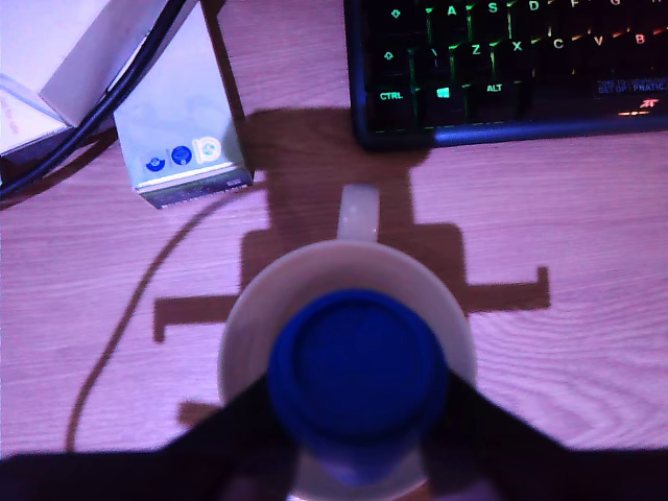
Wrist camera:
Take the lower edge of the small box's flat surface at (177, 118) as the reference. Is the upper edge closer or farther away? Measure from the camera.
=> Farther away
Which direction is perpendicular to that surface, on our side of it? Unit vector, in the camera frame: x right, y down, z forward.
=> (0.05, -0.17, -0.98)
